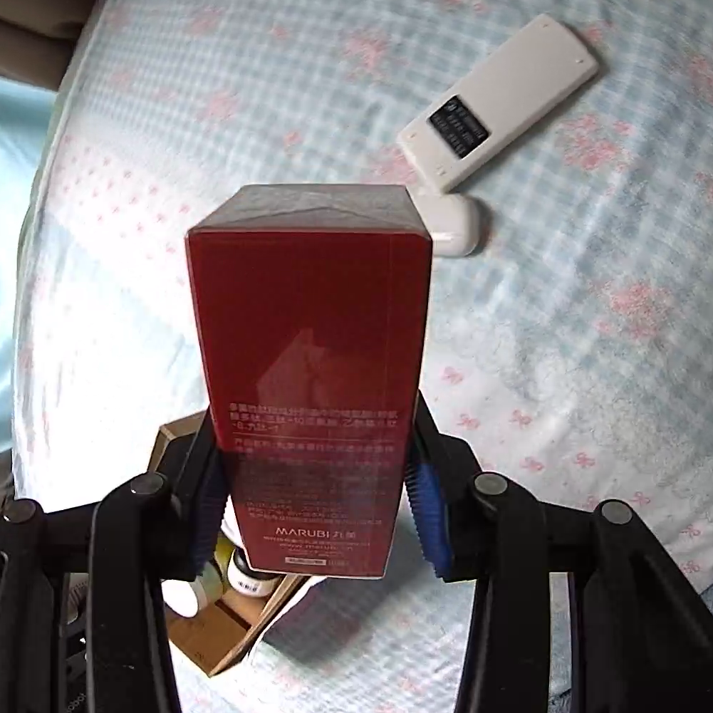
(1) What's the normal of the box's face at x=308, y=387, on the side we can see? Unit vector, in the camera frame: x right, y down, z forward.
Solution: (0.00, 0.53, -0.85)
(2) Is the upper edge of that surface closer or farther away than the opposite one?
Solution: Closer.
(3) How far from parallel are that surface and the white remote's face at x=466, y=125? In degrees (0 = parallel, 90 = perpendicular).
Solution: 20 degrees.
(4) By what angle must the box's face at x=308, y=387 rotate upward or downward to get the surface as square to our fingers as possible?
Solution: Turn it up by 8 degrees.
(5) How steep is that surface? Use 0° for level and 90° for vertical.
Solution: 31 degrees.
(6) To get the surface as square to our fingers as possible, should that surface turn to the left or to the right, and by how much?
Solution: Turn it right by 5 degrees.
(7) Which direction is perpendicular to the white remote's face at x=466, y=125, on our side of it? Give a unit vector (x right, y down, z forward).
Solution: (-0.30, 0.37, -0.88)
